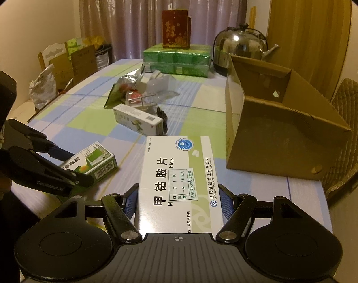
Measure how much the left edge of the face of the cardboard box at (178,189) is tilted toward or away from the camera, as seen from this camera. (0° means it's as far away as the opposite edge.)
toward the camera by 1°
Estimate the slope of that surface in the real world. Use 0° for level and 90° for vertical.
3°
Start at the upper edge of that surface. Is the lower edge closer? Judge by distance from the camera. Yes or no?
yes
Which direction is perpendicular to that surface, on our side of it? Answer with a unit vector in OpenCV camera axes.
x=0.01, y=-0.72, z=-0.69
